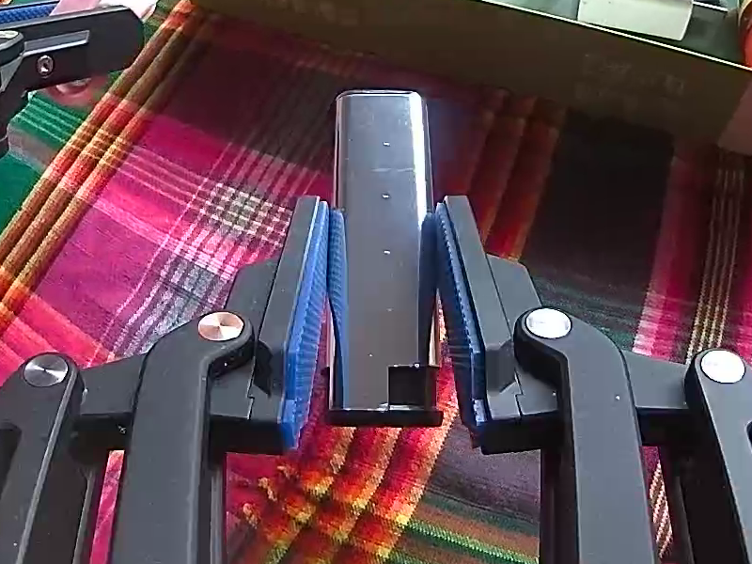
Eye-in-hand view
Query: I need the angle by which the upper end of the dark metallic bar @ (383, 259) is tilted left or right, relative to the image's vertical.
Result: right by 1°
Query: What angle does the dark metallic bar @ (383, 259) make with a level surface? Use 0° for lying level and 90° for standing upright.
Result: 1°
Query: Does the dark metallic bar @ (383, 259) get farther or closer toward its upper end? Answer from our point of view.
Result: farther
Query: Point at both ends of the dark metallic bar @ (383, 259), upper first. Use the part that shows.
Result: (385, 90) and (381, 427)
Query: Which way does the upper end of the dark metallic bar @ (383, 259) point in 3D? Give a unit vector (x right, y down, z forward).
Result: x=0.02, y=-0.93, z=0.37
